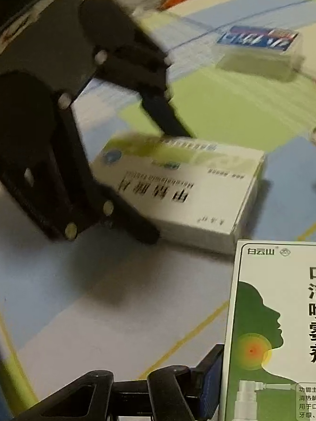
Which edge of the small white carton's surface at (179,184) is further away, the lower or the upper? Upper.
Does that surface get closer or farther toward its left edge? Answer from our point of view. Farther.
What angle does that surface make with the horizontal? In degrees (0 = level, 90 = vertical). 2 deg.
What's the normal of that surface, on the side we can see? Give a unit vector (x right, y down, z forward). [-0.28, -0.56, -0.78]
